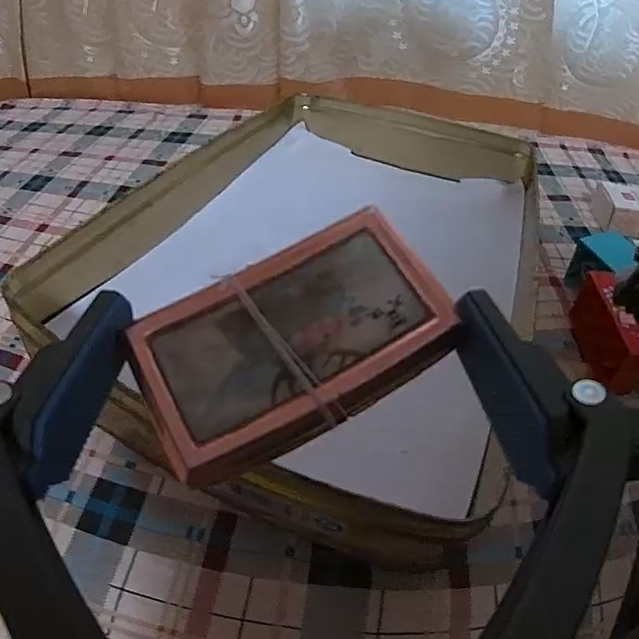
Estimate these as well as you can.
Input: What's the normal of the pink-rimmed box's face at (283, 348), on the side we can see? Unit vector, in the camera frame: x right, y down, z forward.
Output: x=0.03, y=-0.35, z=-0.93
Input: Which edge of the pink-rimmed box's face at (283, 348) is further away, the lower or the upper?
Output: upper
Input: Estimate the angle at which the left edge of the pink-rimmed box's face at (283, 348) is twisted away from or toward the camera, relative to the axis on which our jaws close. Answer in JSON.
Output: {"direction": "away", "degrees": 2}
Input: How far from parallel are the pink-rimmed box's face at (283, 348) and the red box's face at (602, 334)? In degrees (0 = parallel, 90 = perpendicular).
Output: 87 deg
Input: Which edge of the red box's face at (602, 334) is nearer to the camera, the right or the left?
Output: right
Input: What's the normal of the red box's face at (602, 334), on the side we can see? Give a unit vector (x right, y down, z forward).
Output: x=-0.99, y=-0.15, z=-0.03
